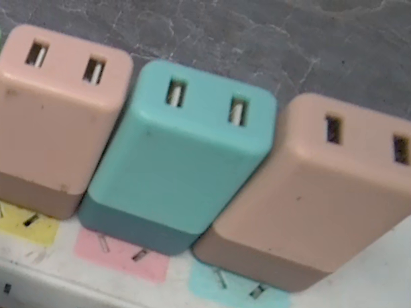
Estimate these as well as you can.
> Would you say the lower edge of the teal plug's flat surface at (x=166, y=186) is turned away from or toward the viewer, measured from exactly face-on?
away from the viewer
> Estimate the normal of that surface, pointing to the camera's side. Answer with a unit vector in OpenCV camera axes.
[-0.03, 0.60, -0.80]
